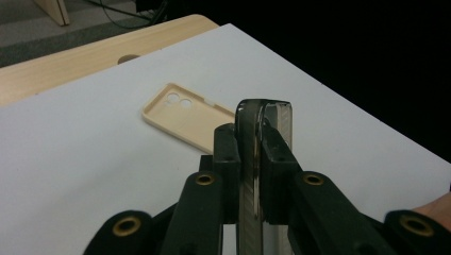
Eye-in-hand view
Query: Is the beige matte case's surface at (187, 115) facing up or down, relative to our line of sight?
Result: up
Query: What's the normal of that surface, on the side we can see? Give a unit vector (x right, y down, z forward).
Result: (0.20, -0.60, -0.78)
